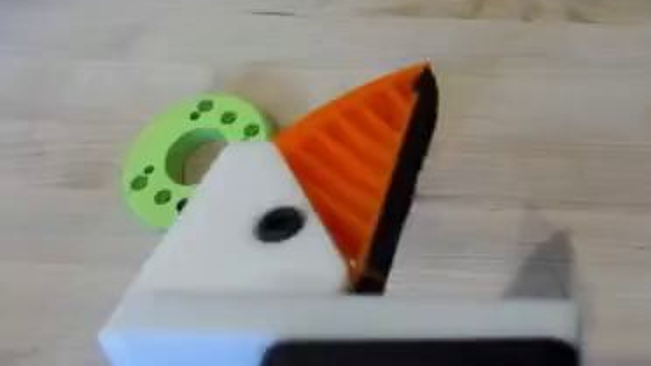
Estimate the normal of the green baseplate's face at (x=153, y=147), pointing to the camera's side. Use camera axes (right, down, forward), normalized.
x=-0.32, y=-0.32, z=-0.89

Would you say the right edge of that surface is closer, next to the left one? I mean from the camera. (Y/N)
Y

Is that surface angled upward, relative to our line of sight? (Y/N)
Y

